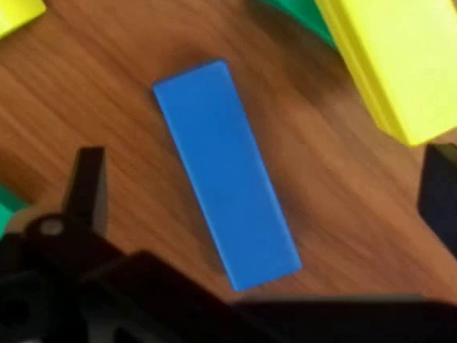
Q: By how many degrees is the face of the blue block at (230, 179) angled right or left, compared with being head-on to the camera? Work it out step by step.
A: Normal (right, down, forward): x=0.03, y=0.25, z=-0.97
Result: Right by 2 degrees.
